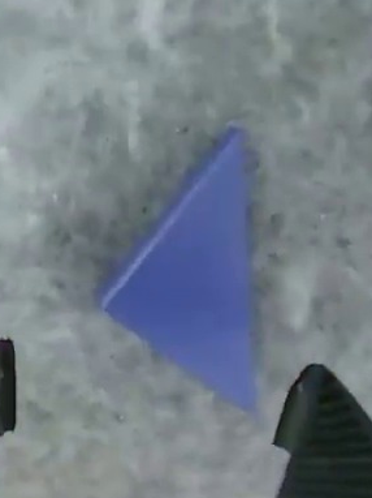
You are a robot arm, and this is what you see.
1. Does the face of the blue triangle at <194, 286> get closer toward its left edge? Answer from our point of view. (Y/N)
Y
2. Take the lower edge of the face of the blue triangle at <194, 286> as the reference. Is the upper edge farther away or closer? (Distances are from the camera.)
closer
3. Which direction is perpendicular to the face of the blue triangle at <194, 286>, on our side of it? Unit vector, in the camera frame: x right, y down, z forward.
x=0.25, y=0.28, z=-0.93
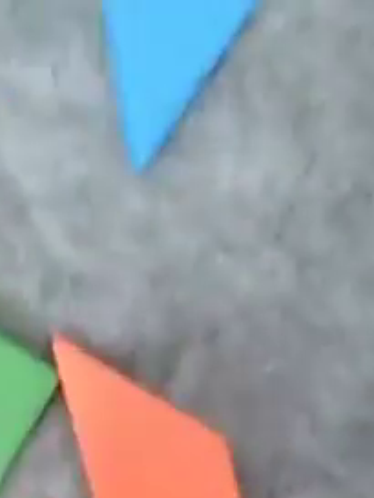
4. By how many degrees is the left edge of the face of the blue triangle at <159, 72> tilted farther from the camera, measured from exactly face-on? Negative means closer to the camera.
-6
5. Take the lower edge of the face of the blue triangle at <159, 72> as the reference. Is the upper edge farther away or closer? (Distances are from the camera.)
farther away
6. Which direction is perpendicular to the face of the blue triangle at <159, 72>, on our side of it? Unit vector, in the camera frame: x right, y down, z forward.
x=0.14, y=-0.10, z=-0.99
